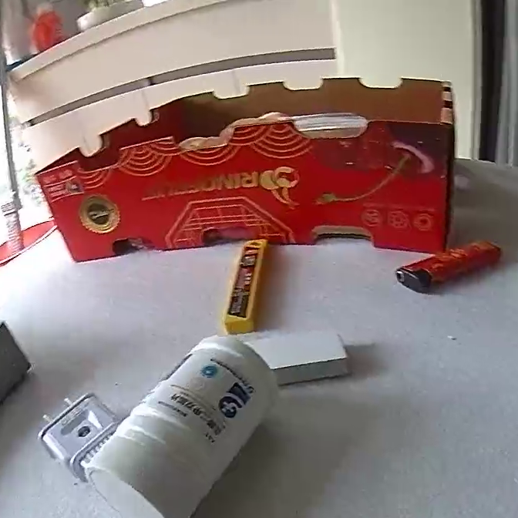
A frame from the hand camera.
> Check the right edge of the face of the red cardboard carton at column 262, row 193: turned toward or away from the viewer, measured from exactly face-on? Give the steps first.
Normal (right, down, forward): [-0.30, 0.51, -0.81]
Result: Toward.
